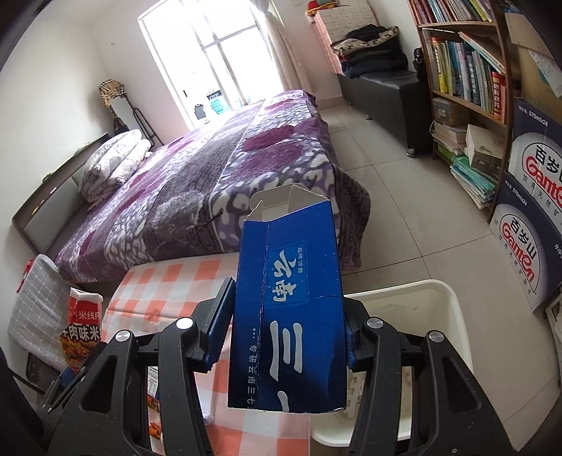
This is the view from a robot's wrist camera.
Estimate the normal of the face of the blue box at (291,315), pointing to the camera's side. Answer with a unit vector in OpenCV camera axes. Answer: x=-0.37, y=-0.52, z=-0.77
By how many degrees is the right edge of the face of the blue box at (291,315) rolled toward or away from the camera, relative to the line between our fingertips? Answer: toward by 22°
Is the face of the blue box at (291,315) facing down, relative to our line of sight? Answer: no
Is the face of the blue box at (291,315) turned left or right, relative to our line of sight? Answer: left
